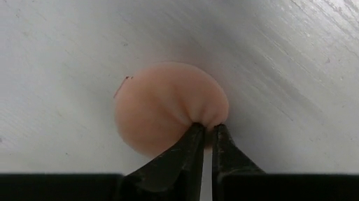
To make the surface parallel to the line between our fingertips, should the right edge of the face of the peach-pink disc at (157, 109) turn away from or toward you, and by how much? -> 0°
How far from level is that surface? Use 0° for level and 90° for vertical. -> 7°
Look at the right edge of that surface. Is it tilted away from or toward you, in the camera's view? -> toward
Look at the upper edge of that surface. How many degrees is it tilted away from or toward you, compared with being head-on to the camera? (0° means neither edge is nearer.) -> toward by 21°
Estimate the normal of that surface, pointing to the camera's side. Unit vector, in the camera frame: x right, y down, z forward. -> (-0.14, 0.33, -0.93)
